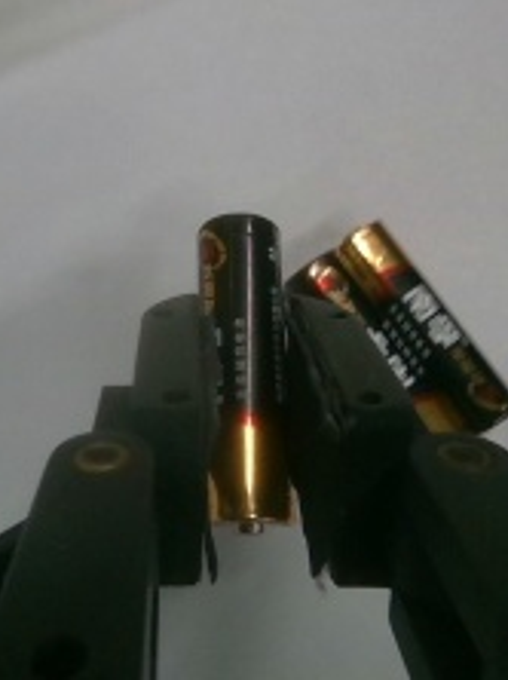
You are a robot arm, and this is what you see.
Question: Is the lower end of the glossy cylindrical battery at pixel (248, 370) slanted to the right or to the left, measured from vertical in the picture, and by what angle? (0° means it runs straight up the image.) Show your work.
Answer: Ends: lower (252, 531); upper (243, 214)
Result: Right by 2 deg.

